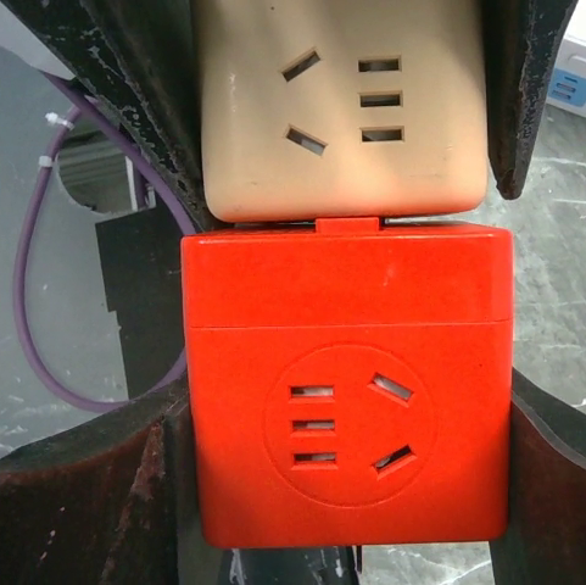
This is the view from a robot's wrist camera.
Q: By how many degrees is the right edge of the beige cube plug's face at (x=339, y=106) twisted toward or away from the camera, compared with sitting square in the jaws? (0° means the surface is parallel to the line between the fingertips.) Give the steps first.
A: Normal (right, down, forward): (-0.16, 0.12, -0.98)
Line between the fingertips: (0.99, 0.00, -0.17)
Result: away by 1 deg
